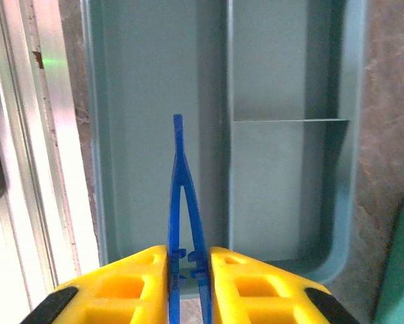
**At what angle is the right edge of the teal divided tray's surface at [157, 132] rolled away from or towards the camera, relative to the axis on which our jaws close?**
6° away

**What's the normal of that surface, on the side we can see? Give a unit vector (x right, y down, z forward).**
[0.15, 0.16, -0.98]

